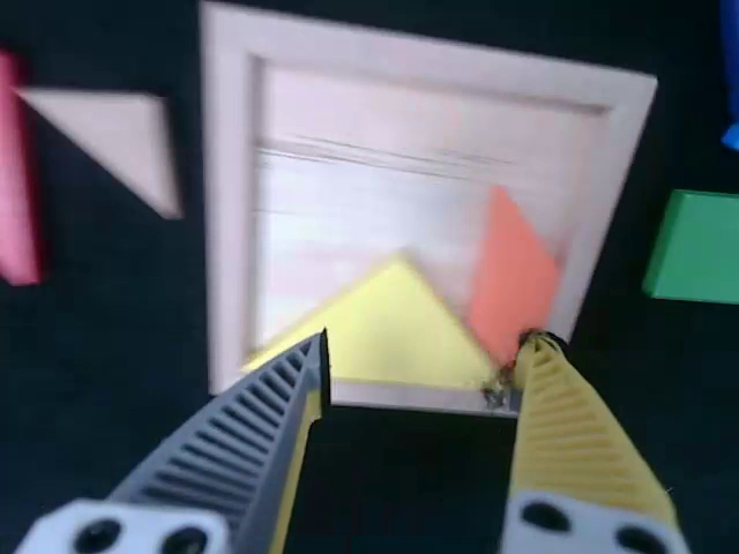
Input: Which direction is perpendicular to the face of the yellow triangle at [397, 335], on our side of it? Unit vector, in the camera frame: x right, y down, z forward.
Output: (0.03, 0.44, -0.90)
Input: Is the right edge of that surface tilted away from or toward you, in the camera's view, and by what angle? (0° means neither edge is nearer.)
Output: Away by 5 deg
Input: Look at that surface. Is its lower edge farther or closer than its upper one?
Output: Farther
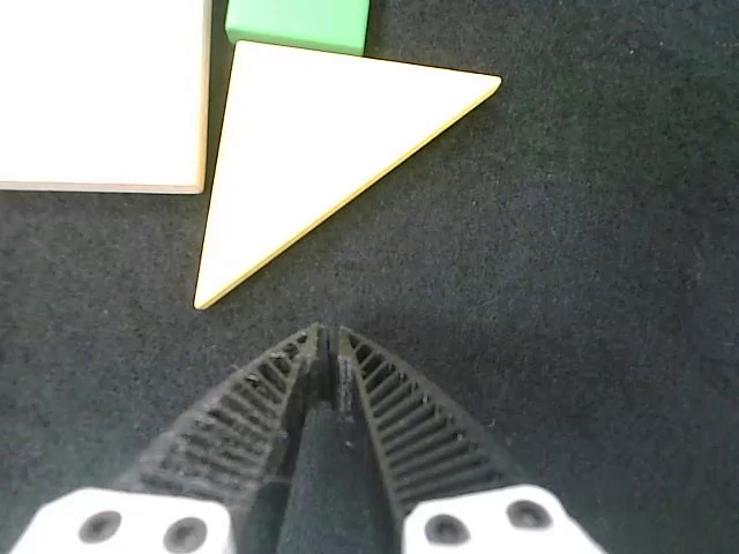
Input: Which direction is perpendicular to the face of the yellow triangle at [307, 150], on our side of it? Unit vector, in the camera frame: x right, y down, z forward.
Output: (0.06, -0.10, -0.99)
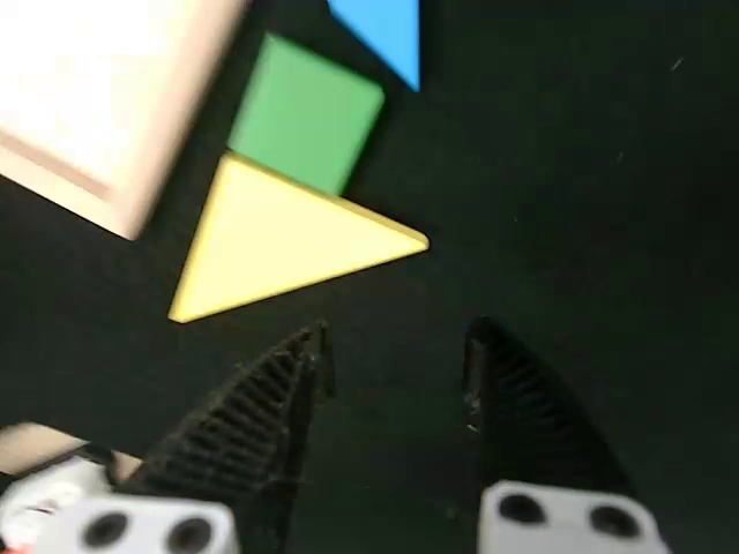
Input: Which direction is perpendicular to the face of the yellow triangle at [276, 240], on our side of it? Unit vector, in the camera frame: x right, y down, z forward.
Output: (-0.05, 0.52, -0.85)
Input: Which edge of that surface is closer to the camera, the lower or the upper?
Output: Upper
